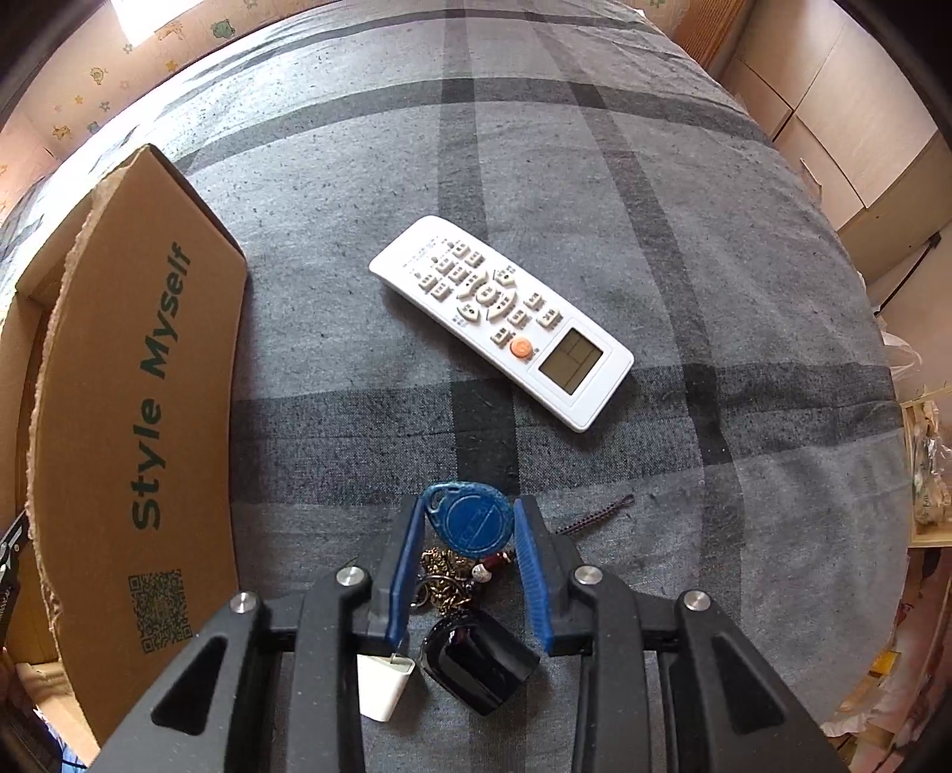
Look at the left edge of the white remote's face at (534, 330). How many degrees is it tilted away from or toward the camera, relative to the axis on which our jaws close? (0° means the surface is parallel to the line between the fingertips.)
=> 0°
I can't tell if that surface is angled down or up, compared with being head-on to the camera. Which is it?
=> Up
